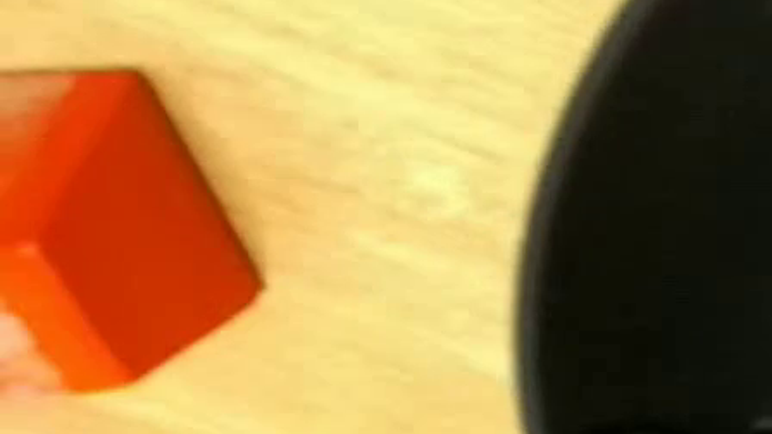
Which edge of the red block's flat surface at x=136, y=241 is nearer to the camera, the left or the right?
the left edge
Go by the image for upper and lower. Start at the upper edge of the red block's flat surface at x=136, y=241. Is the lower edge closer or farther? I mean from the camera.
closer
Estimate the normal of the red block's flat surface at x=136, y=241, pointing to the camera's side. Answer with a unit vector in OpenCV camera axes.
(0.87, -0.11, -0.49)
